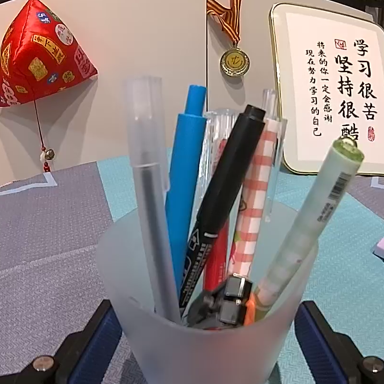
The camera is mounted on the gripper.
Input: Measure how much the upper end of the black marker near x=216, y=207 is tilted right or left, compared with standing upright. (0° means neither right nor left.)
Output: Right by 21°
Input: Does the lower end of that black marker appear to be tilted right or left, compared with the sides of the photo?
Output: Left
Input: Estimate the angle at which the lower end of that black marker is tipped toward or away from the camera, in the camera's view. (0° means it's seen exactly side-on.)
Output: Away by 18°
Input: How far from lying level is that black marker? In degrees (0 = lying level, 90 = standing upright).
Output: 65°
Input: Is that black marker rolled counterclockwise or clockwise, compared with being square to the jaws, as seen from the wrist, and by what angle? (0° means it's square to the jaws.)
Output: Clockwise by 20°
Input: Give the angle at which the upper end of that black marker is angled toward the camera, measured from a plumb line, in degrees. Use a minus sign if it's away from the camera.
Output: -16
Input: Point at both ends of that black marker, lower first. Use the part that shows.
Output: x=176, y=308 and x=256, y=107
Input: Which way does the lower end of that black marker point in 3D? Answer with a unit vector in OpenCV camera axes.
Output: x=-0.33, y=0.91, z=0.24
